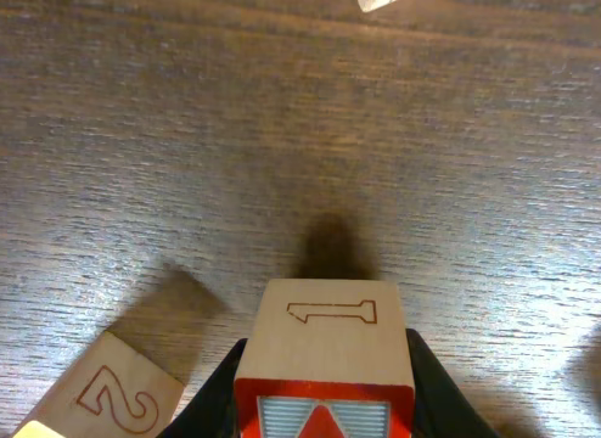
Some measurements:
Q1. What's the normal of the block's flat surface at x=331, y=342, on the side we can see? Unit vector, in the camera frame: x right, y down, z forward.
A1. x=-0.03, y=-0.92, z=-0.40

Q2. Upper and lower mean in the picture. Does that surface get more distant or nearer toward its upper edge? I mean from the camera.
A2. More distant.

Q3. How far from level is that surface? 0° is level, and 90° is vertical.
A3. 89°.

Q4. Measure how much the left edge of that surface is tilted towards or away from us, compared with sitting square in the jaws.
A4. Away by 1°.

